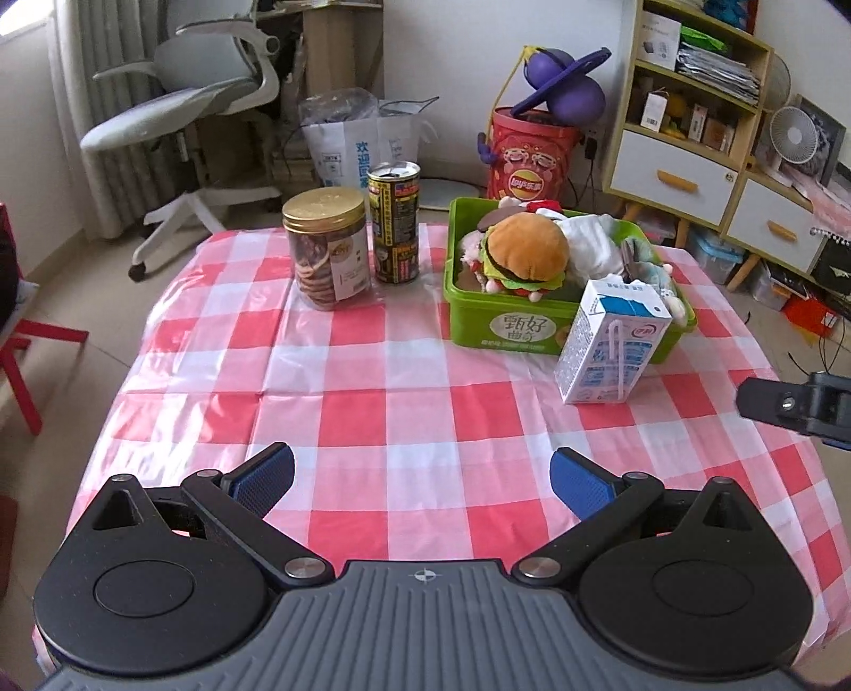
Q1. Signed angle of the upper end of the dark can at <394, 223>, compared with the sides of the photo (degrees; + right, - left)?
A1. -2

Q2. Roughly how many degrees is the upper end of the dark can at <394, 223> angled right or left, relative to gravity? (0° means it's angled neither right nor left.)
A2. left by 1°

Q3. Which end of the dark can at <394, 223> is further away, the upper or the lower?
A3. lower

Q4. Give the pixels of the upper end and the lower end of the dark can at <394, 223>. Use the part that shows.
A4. <392, 162> and <397, 284>

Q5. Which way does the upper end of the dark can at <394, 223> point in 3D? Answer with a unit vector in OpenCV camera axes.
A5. [0.01, -0.71, -0.70]

